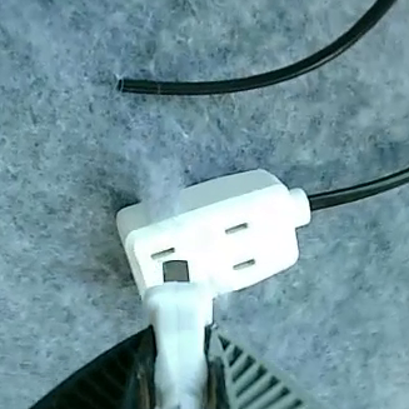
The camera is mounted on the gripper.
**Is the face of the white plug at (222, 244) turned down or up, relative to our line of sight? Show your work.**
Normal (right, down, forward): x=0.33, y=0.27, z=-0.91
Result: down

